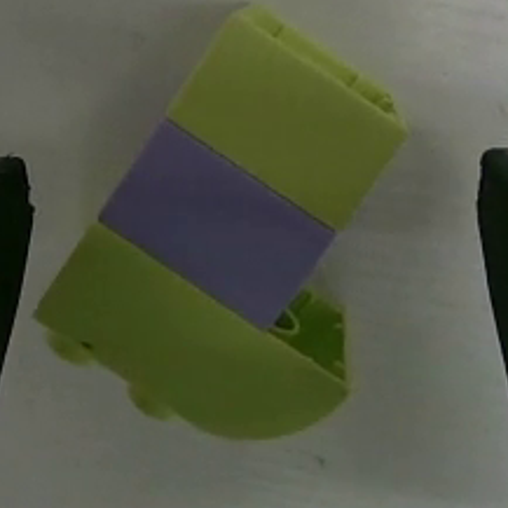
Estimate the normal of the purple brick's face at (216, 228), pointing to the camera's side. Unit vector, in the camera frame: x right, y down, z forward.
[-0.08, 0.30, -0.95]

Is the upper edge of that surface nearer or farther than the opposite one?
Nearer

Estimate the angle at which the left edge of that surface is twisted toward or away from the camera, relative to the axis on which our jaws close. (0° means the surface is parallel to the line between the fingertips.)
2 degrees away from the camera

